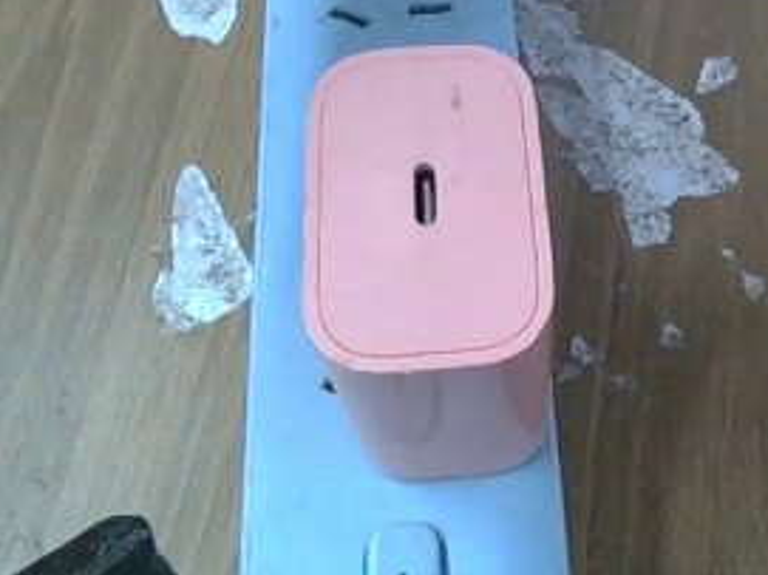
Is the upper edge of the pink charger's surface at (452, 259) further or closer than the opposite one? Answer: further
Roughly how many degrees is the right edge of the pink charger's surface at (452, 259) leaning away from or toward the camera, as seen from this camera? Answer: 5° toward
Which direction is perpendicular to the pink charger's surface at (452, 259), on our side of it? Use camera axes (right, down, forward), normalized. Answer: (-0.13, -0.43, -0.89)
